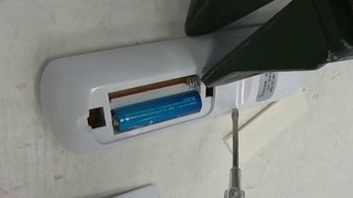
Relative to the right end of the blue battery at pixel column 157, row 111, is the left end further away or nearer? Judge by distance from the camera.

Nearer

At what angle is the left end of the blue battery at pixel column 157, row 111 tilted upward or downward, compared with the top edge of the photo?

Down by 14°

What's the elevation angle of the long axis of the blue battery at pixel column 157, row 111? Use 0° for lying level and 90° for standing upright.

1°

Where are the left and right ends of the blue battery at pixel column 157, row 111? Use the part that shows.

column 112, row 122 and column 201, row 100

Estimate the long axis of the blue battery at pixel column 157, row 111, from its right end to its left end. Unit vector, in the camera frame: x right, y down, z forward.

(-0.90, 0.22, -0.36)

